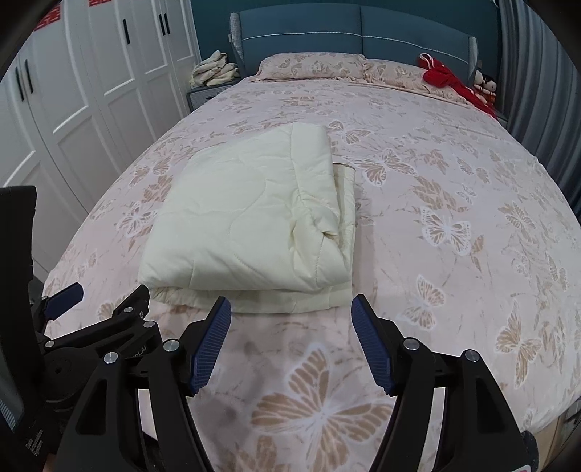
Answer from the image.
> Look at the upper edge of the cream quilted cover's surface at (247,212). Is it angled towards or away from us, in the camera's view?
away from us
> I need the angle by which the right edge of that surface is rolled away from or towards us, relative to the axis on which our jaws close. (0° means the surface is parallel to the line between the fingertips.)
towards us by 5°
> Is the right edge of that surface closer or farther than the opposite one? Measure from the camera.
closer
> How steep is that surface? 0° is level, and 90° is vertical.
5°
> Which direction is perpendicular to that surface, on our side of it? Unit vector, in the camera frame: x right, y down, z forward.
[-0.09, -0.57, -0.82]
